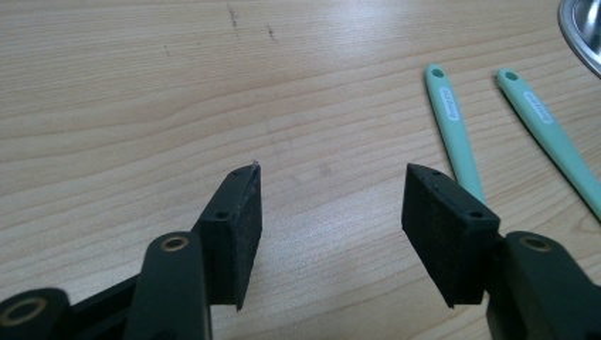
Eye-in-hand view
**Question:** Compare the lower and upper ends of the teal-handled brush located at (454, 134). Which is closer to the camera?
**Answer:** The lower end

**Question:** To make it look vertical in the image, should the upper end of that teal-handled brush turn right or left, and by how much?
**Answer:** Turn it right by 18°

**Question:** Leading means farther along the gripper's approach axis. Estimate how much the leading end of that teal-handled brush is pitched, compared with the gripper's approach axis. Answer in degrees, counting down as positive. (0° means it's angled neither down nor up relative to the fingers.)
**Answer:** -47

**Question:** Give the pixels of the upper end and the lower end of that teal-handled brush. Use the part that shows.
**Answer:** (431, 64) and (477, 204)

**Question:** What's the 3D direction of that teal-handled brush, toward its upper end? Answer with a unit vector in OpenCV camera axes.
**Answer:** [-0.07, -0.91, 0.42]

